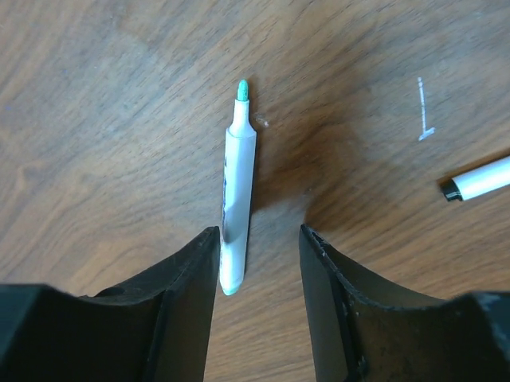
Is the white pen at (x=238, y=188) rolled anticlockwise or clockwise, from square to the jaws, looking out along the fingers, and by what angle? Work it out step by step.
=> Ends: upper (x=246, y=80); lower (x=230, y=295)
Axis, lower to upper (right, down, forward): [0.09, -0.86, -0.51]
Fingers: [0.01, -0.76, 0.65]
Result: 6 deg clockwise.
